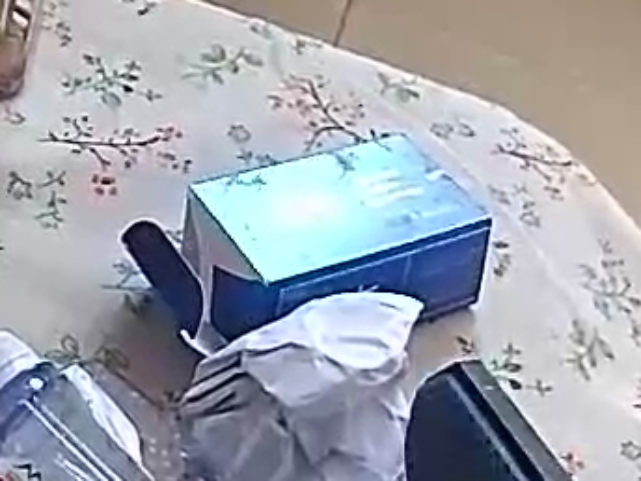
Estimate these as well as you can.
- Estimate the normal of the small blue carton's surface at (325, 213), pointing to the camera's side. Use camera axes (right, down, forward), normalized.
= (0.26, -0.72, -0.64)
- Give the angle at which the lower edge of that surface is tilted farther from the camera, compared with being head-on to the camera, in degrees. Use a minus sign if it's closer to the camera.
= -50
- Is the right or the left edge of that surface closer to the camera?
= the left edge
